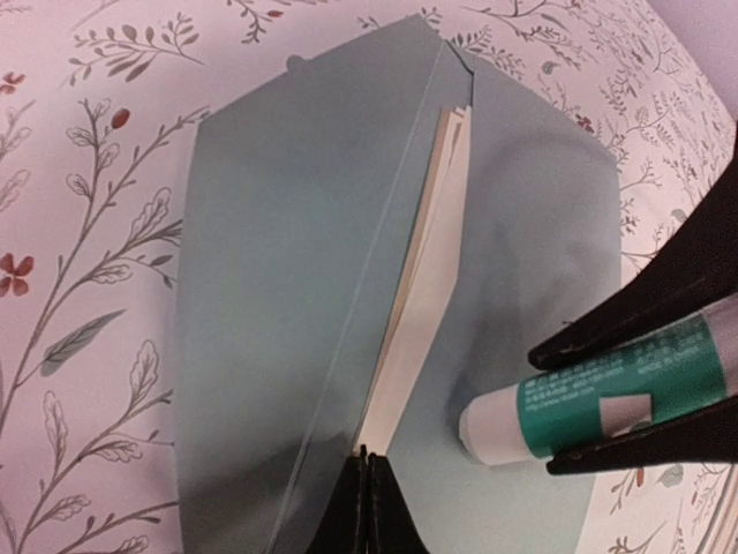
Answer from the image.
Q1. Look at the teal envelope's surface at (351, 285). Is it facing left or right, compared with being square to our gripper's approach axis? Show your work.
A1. Normal (right, down, forward): (0.35, -0.25, -0.90)
Fingers: (0.00, -0.44, 0.90)
Result: Right.

